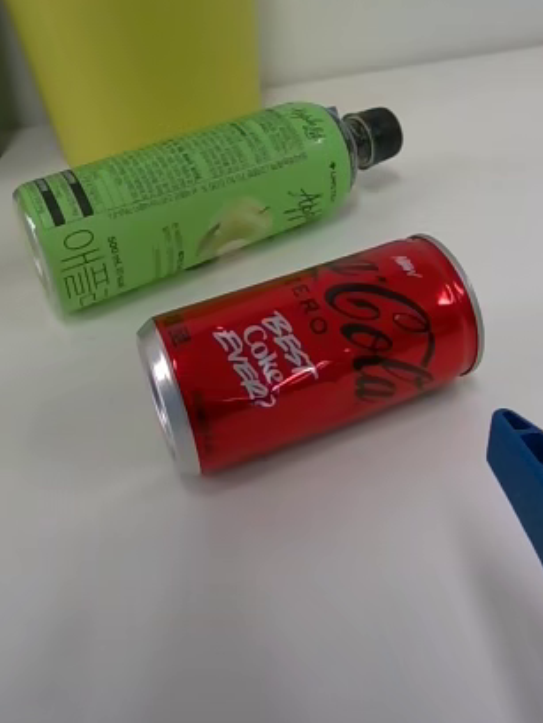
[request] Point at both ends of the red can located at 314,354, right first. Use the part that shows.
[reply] 474,296 and 157,410
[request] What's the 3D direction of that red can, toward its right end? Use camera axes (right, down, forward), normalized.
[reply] x=0.92, y=-0.33, z=0.22
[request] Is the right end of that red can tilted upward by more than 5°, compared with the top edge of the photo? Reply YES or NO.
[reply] YES
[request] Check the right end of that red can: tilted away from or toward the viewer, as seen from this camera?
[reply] Away from the viewer.
